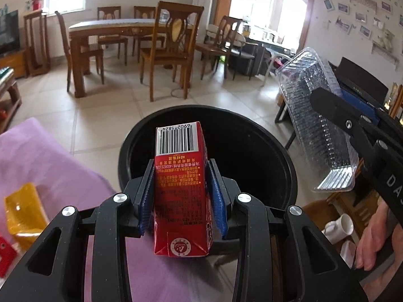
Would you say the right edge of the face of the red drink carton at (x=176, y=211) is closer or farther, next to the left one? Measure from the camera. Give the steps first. Normal (right, down, forward): x=-0.10, y=-0.30, z=-0.95
Result: Closer
